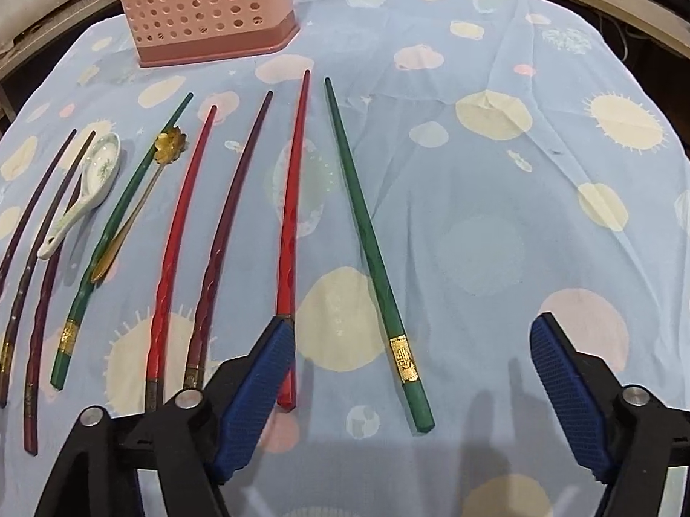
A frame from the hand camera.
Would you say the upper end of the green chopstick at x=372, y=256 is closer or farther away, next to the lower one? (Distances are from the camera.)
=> farther away
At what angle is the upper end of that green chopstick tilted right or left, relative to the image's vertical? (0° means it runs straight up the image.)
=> 16° left
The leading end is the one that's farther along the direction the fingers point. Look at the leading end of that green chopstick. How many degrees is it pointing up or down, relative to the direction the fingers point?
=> 39° up
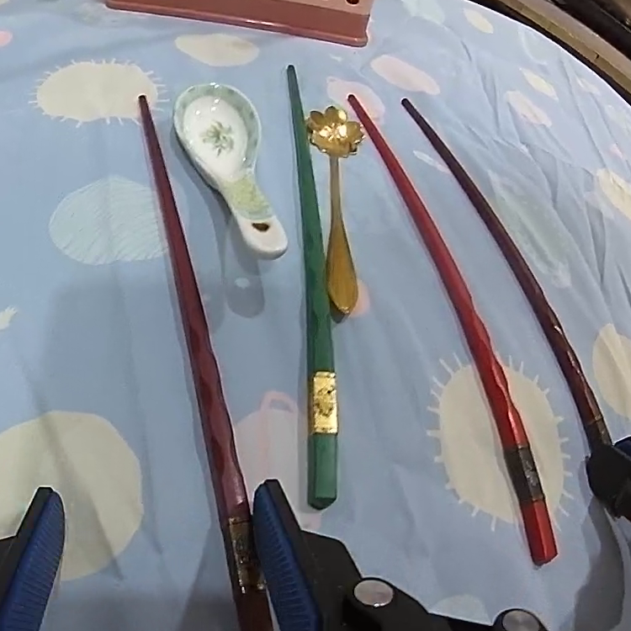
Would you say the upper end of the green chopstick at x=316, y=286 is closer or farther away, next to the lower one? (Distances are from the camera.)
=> farther away
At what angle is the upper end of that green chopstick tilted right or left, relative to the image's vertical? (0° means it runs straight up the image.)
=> 4° left
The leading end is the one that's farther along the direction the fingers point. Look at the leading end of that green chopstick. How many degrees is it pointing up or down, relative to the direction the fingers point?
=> 43° up
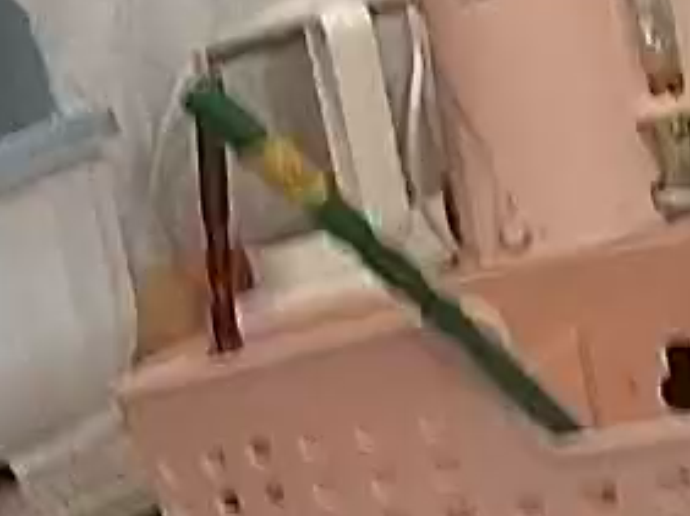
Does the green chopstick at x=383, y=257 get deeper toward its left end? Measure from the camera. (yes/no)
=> no
